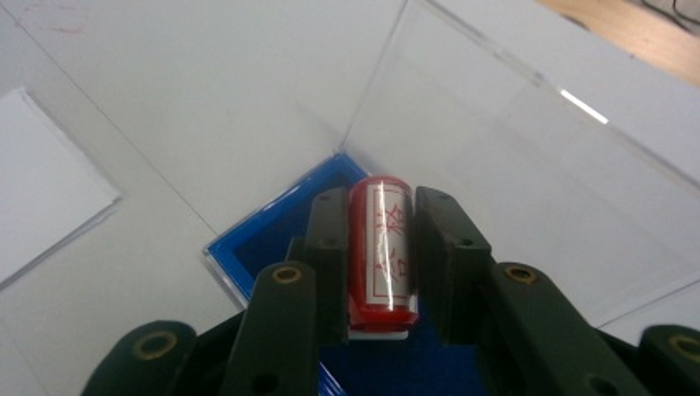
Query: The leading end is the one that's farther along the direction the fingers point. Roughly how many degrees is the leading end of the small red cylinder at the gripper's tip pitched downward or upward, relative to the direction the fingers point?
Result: 49 degrees upward
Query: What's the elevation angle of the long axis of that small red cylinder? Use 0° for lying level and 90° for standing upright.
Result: 4 degrees
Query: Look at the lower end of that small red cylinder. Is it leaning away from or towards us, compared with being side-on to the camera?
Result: Towards us
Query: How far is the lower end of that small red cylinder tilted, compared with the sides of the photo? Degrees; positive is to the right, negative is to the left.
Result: 1
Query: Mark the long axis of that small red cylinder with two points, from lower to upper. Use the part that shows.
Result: (x=383, y=332) and (x=380, y=177)
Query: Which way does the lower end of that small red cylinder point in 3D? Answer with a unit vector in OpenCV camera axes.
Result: [-0.01, 0.92, -0.40]
